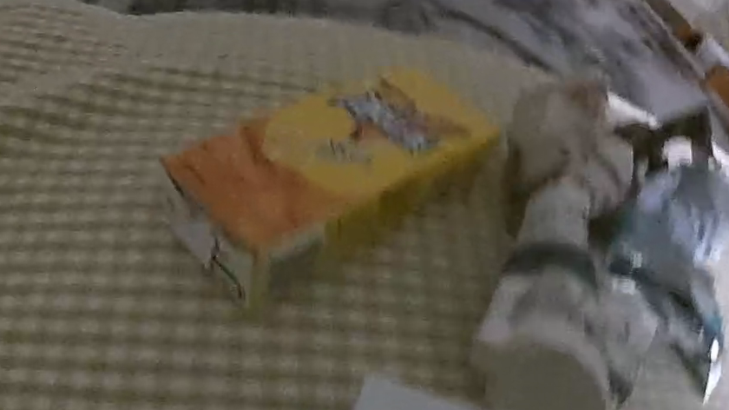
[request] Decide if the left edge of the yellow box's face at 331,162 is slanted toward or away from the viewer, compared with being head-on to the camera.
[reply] toward
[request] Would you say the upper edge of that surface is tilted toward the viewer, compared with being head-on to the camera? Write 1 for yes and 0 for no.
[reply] 0
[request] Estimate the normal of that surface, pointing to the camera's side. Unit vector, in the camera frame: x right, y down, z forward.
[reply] x=0.24, y=-0.66, z=-0.72
